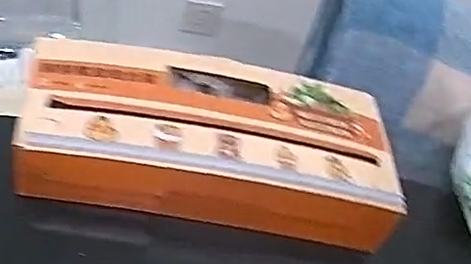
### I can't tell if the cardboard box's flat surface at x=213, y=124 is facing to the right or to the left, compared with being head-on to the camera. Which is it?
right

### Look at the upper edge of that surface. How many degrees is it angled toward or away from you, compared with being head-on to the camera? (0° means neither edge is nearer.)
44 degrees away

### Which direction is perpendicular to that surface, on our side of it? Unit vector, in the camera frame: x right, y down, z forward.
[0.27, -0.66, -0.70]

